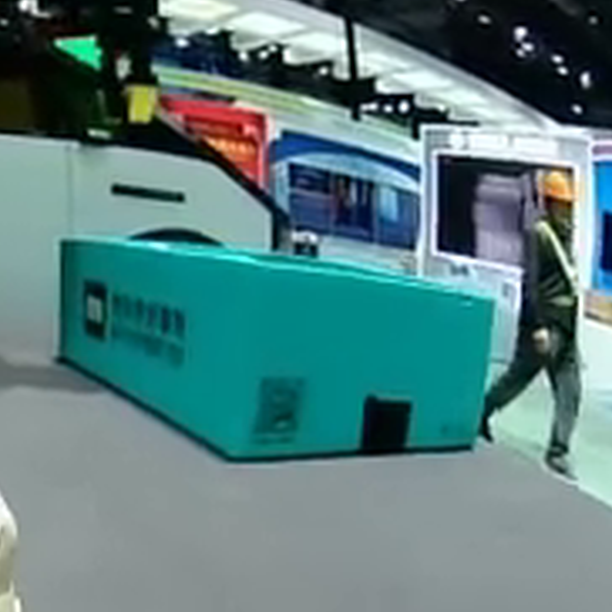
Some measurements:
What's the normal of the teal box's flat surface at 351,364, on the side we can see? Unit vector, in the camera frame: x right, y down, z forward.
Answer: [0.63, 0.12, -0.77]
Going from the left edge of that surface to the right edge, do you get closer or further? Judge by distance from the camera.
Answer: Further.
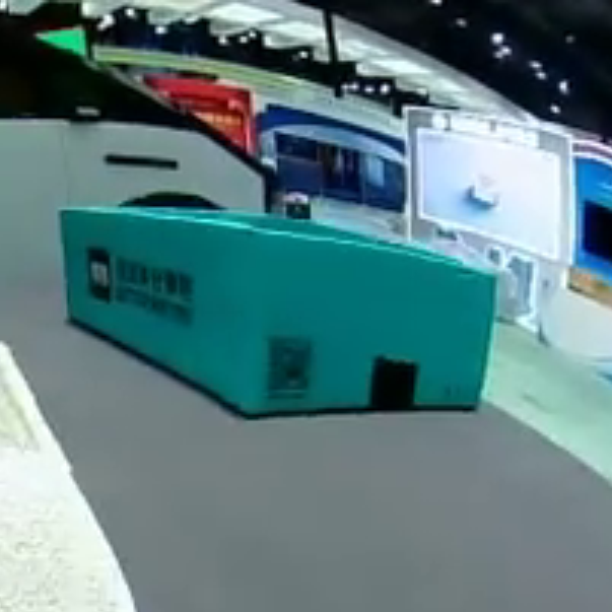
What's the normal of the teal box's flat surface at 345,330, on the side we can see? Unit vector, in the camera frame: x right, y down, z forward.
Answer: [0.63, 0.20, -0.75]
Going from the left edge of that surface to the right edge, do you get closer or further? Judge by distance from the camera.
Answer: Further.
